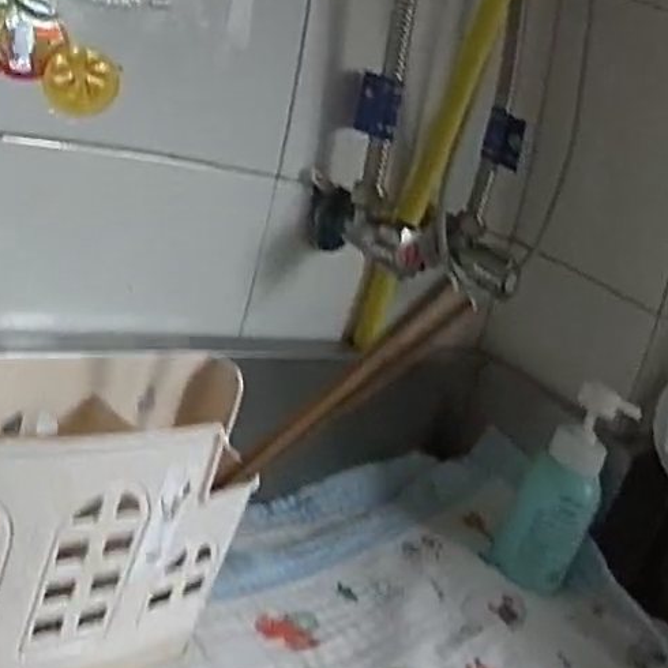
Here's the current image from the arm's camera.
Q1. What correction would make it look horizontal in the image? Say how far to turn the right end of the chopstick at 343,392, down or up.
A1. Turn it 39 degrees down

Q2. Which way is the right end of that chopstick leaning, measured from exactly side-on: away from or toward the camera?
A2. Toward

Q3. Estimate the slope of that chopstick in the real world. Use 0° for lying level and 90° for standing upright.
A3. 58 degrees

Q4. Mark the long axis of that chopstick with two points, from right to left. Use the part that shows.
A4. 465,291 and 216,491

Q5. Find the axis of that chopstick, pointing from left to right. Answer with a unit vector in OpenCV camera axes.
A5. (0.77, -0.62, -0.15)

